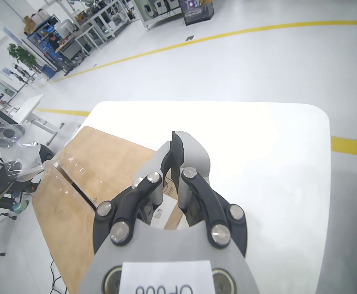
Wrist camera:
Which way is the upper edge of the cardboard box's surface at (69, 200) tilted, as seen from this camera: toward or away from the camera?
away
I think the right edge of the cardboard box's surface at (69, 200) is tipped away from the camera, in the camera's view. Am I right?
no
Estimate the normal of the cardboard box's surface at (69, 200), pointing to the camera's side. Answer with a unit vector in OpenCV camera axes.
(-0.37, -0.44, -0.82)
